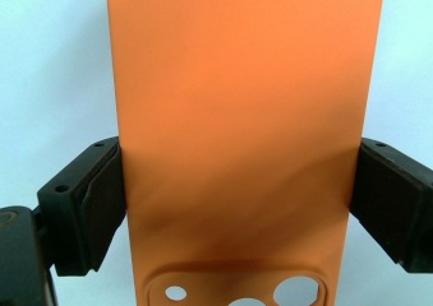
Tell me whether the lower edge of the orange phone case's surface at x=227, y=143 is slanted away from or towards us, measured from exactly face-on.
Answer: Away.
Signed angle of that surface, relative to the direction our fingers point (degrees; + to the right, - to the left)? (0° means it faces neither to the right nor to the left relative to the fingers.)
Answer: 0
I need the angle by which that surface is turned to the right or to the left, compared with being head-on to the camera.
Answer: 2° right.
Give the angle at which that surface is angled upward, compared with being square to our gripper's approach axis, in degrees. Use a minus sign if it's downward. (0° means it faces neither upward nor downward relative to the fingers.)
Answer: 2
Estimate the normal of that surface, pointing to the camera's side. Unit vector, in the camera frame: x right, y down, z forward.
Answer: (-0.01, 0.27, -0.96)
